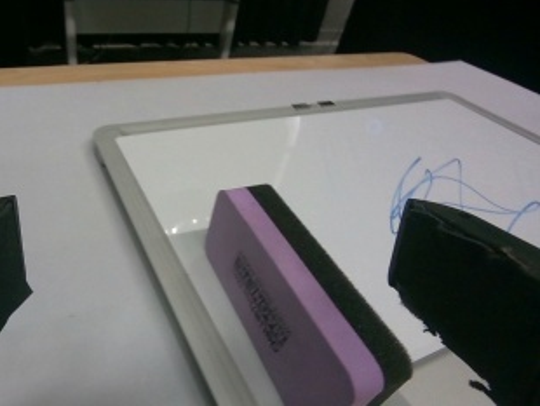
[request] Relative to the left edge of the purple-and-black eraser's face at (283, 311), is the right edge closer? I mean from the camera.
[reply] yes
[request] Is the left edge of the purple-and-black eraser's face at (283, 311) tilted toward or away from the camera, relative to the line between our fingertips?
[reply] away from the camera
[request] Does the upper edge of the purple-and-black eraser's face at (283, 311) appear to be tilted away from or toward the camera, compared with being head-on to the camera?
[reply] toward the camera
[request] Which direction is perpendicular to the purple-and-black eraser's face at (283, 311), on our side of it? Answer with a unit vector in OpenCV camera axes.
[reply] [-0.82, 0.13, -0.56]
